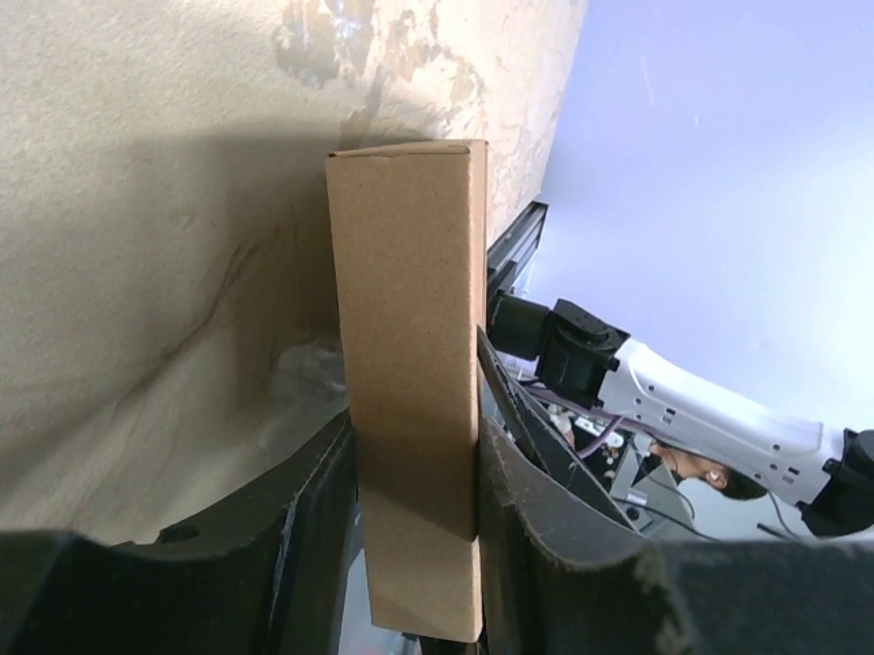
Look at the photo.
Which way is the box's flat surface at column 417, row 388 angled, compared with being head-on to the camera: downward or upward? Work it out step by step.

Normal (right, down, forward): [-0.15, 0.34, -0.93]
Result: Down

